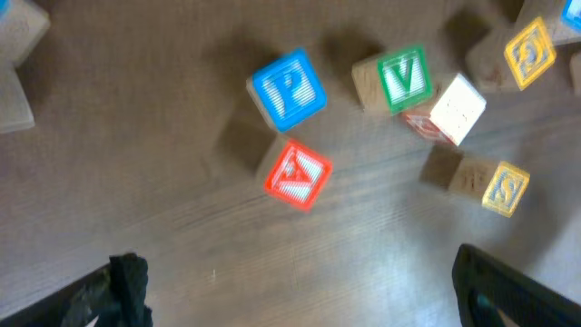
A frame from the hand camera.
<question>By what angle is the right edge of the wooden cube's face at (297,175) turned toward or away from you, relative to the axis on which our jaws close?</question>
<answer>14 degrees away.</answer>
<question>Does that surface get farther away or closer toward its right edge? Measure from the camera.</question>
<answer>Farther away.</answer>
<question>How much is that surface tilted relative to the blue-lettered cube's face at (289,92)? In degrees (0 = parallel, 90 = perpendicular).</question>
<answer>1 degree.</answer>
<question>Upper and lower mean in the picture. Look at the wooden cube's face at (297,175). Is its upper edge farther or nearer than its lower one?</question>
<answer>Nearer.</answer>
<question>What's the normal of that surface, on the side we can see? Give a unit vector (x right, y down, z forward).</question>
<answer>(0.25, 0.21, -0.95)</answer>
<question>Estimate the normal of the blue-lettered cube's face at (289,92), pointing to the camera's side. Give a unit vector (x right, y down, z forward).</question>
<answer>(0.22, 0.20, -0.95)</answer>
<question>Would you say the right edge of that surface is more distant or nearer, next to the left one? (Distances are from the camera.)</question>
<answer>More distant.</answer>
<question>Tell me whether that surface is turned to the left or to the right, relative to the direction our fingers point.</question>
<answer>Right.</answer>
